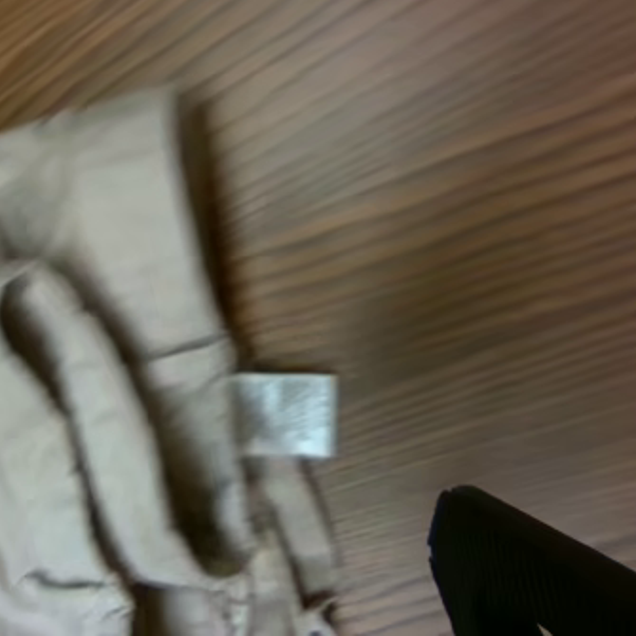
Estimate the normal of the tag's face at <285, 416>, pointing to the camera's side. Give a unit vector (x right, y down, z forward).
[-0.07, 0.24, -0.97]
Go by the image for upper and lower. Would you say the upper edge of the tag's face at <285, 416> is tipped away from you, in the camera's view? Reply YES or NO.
NO
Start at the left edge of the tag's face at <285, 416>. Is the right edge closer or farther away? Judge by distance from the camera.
Closer.
